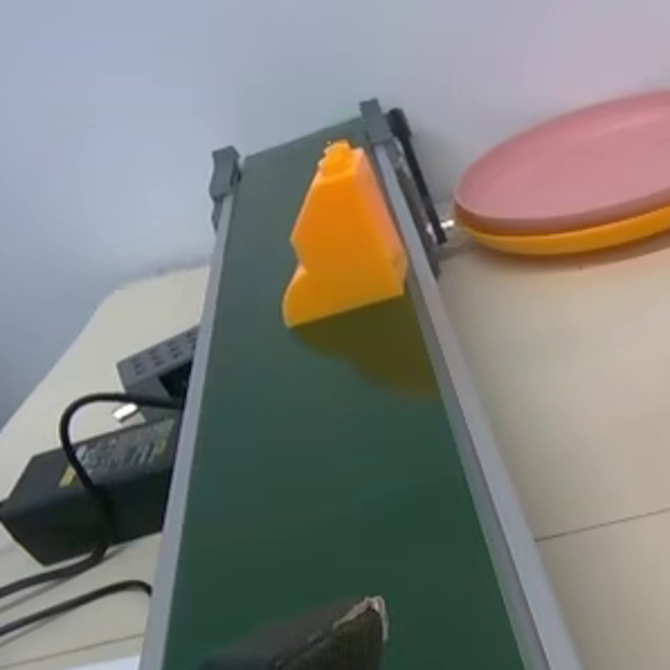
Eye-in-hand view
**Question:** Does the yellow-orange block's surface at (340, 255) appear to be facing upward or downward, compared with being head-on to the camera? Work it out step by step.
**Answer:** Normal (right, down, forward): [-0.25, 0.39, -0.89]
Result: Down.

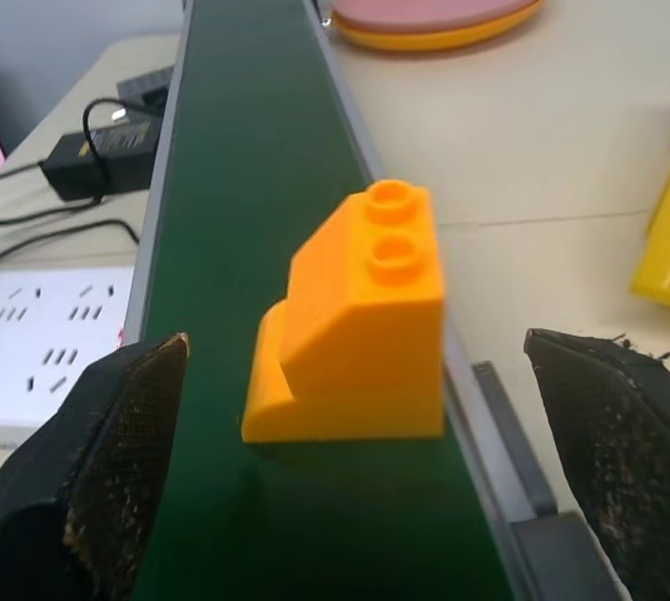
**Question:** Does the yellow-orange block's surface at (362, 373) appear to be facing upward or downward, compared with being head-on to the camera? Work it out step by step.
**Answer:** Normal (right, down, forward): [0.01, 0.76, -0.65]
Result: Down.

